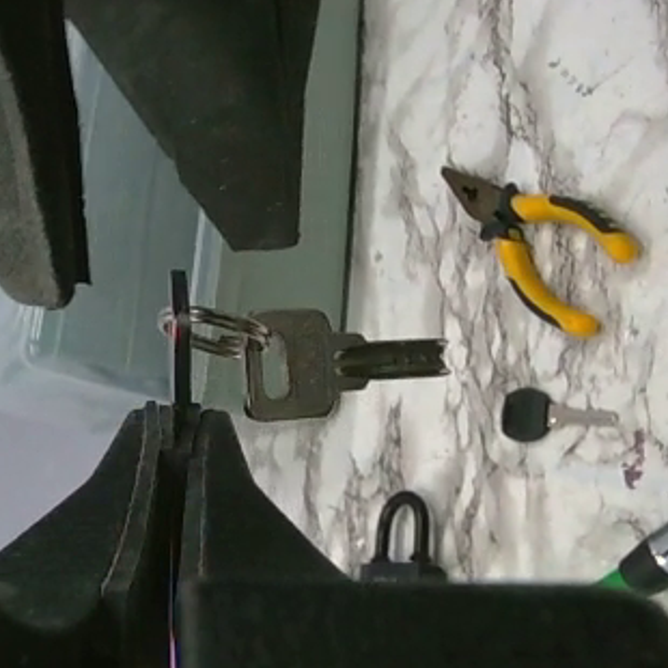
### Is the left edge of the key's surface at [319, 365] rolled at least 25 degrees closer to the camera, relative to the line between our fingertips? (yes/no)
No

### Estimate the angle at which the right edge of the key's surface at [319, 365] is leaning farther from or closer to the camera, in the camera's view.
Farther from the camera by 23 degrees

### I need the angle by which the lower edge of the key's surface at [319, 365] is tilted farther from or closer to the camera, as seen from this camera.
Closer to the camera by 5 degrees

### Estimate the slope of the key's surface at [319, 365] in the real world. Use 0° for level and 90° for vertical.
81 degrees

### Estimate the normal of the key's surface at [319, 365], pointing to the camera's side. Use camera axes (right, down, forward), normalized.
[0.41, -0.11, -0.91]

